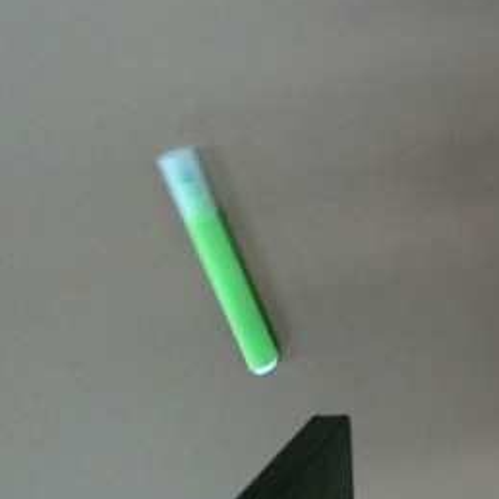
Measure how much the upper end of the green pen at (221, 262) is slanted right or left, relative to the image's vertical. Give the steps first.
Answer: Ends: upper (173, 150); lower (268, 372)
Result: 23 degrees left
